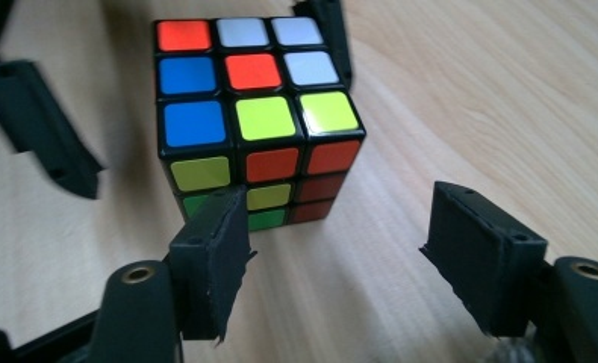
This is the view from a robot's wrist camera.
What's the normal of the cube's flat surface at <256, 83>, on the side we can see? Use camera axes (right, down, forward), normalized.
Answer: [0.10, -0.46, -0.88]
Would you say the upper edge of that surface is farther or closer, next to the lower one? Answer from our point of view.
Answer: Farther
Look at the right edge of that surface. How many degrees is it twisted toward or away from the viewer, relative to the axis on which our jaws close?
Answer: Away by 7 degrees
